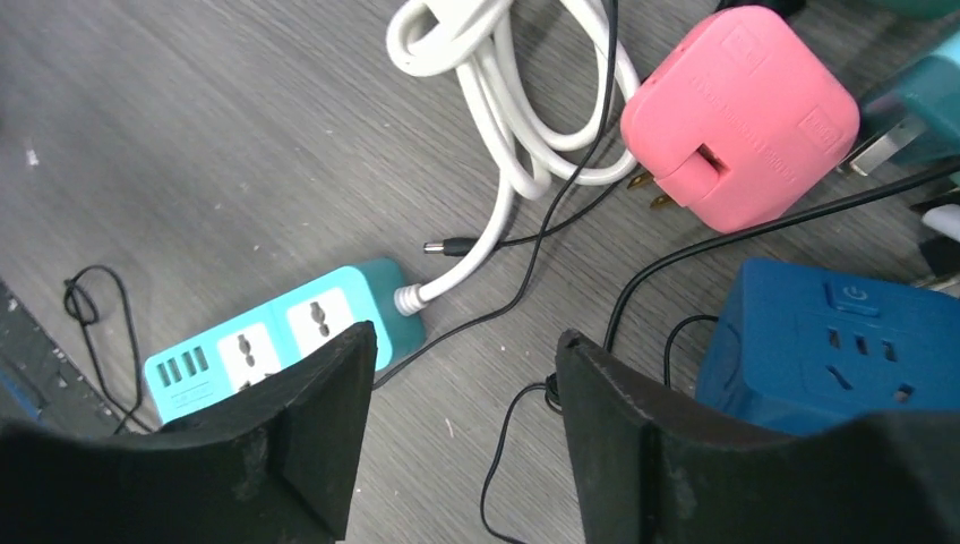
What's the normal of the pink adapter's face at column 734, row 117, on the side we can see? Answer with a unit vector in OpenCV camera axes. x=-0.06, y=0.36, z=-0.93
